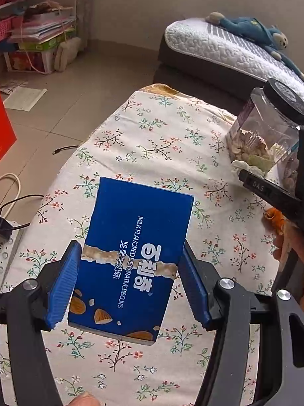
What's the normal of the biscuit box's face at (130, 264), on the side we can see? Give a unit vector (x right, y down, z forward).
[0.06, -0.16, -0.99]

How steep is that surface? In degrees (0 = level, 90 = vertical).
19°.

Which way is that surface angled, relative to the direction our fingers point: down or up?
Up.

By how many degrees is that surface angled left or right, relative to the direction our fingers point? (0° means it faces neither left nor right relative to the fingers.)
Left by 4°.

